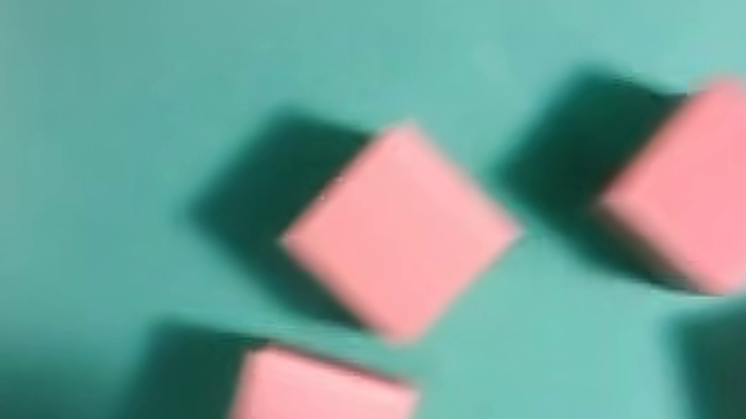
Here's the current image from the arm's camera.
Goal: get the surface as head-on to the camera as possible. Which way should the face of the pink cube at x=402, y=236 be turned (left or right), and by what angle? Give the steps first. Normal (right, down, forward): [0.00, -0.04, -1.00]
Result: Turn it left by 1°
